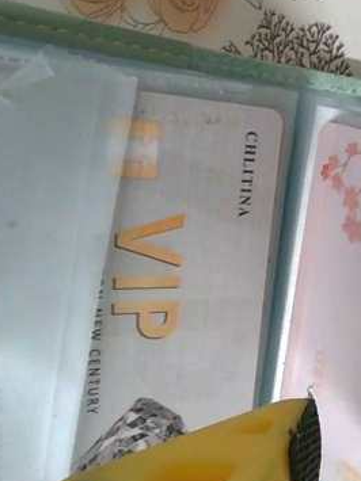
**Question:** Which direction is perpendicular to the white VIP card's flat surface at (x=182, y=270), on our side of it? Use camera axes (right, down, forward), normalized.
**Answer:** (0.26, 0.28, -0.92)

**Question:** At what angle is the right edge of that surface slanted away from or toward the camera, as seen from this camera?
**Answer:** Away by 16°

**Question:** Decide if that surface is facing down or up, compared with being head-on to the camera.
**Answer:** Down

